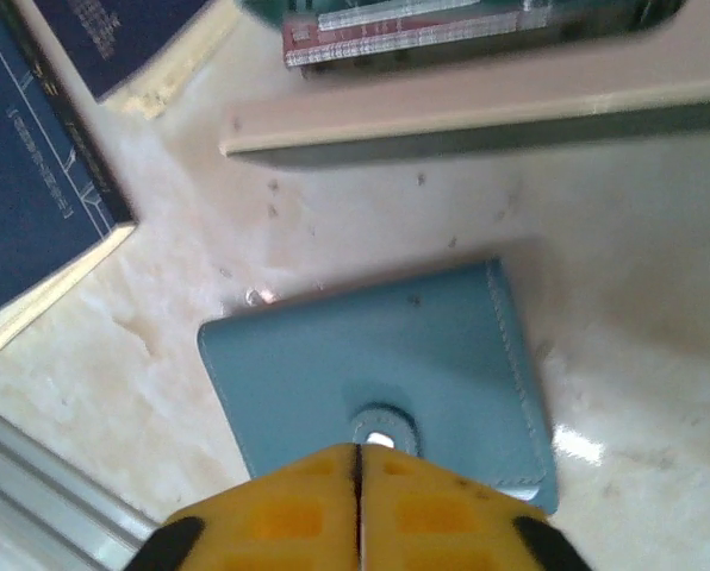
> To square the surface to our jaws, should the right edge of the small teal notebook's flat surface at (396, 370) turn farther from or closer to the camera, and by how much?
turn it farther from the camera by 19 degrees
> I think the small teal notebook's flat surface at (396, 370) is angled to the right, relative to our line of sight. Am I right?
no
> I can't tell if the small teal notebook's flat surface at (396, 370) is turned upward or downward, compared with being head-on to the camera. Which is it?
downward
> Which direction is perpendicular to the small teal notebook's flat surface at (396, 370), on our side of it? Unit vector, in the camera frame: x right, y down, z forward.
(-0.35, 0.21, -0.91)
